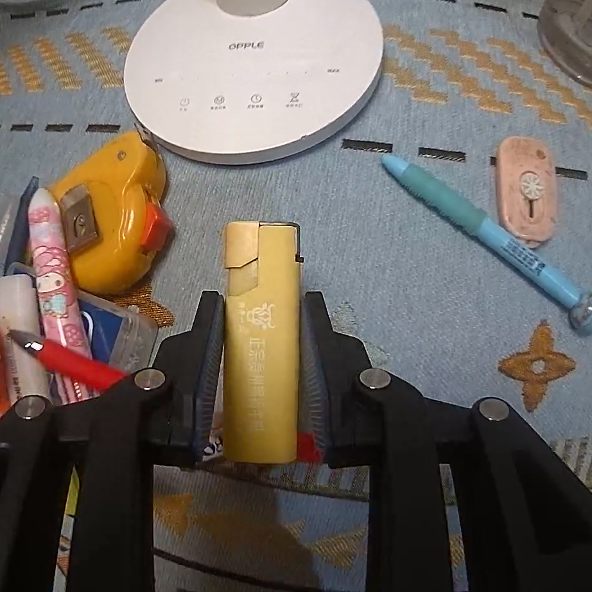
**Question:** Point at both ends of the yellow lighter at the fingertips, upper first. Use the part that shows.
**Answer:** (266,221) and (260,465)

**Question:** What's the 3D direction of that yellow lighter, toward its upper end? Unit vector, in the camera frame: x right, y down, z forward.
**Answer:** [0.01, -0.99, 0.11]

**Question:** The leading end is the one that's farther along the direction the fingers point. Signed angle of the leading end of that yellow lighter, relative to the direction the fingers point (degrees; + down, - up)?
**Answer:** -56

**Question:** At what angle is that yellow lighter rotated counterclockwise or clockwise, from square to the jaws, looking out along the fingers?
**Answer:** Clockwise by 2°.

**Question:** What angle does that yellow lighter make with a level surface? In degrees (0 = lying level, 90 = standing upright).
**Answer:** 2°.

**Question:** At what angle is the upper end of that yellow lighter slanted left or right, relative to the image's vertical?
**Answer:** Right by 1°.

